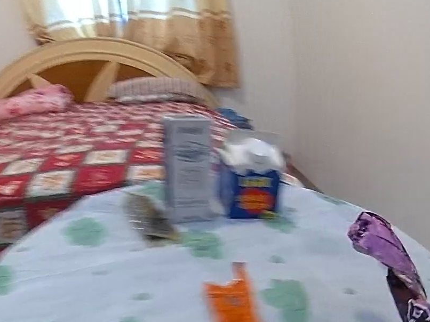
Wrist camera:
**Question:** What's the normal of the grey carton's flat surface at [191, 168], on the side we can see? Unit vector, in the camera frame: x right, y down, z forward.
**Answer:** x=0.40, y=0.22, z=-0.89

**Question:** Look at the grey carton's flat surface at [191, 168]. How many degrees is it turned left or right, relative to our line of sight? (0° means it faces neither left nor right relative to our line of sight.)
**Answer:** 21° right

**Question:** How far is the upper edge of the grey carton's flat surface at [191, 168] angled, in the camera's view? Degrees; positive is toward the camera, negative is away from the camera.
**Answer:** 15

